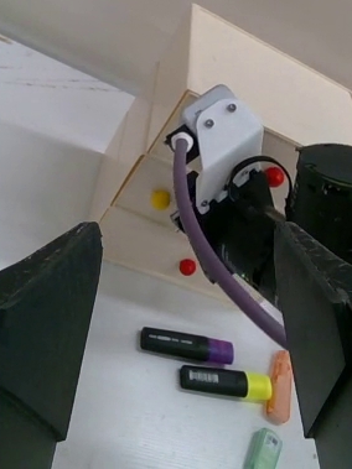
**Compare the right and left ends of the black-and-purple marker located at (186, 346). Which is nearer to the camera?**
Left.

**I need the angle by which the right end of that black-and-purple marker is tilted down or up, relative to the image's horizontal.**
11 deg down.

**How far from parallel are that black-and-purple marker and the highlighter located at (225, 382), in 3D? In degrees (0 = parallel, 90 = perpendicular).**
3 deg.

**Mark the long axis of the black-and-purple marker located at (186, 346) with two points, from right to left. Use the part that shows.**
(234, 355) and (139, 336)

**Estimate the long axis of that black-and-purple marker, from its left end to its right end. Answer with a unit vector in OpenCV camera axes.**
(0.91, 0.26, 0.33)

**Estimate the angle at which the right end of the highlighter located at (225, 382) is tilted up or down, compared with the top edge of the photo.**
7 deg down.

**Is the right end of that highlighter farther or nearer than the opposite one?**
Farther.

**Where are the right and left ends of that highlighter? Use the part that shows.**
(272, 388) and (179, 377)

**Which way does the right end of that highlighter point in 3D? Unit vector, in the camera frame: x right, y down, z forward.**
(0.91, 0.22, 0.36)

